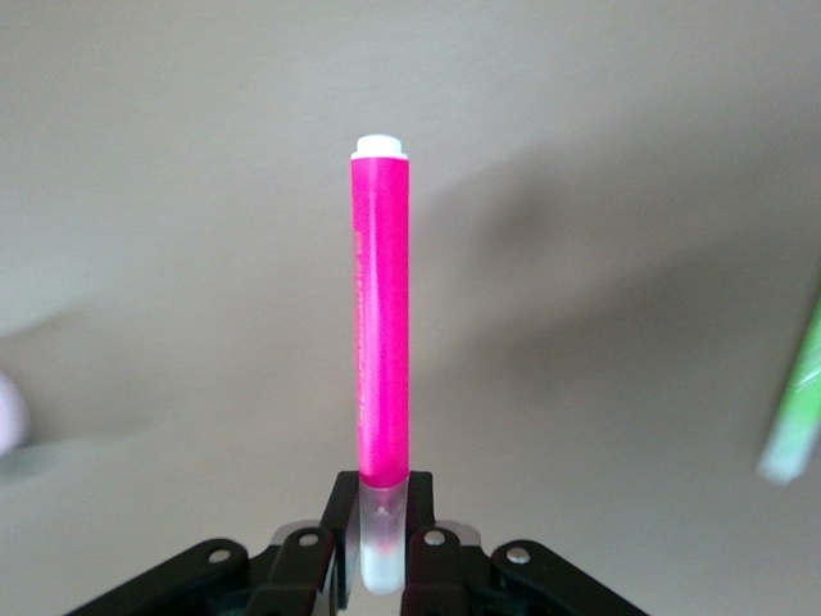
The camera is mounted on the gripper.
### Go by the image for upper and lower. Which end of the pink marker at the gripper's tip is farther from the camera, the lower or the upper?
the lower end

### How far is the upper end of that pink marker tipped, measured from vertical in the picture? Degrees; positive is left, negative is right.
0

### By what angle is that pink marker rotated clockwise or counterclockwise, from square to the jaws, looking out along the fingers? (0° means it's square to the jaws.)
1° clockwise

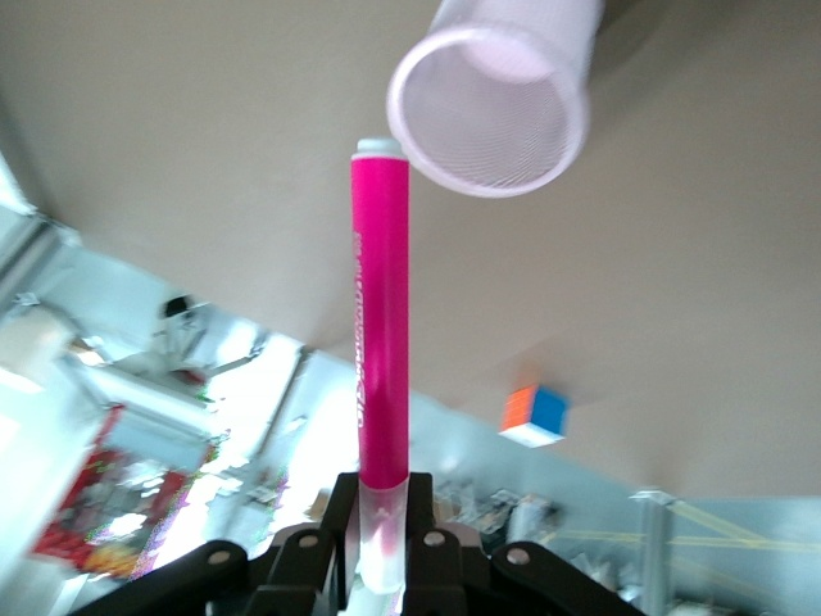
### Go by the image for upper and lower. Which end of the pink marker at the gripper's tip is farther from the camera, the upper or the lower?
the lower end

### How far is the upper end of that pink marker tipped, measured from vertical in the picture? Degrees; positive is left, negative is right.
0

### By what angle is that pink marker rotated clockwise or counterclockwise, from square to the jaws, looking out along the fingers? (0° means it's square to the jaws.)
3° clockwise

